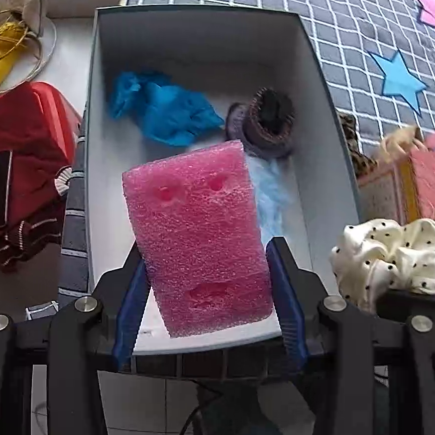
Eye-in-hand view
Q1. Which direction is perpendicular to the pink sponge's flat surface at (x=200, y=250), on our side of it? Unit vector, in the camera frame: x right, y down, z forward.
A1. [0.10, 0.24, -0.97]

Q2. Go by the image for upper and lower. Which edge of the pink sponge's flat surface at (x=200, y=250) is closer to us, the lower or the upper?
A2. the upper edge

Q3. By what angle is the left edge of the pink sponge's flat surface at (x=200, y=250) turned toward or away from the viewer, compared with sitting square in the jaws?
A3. 3° toward the viewer

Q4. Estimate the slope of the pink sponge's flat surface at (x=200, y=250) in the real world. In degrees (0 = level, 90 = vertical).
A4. 21°

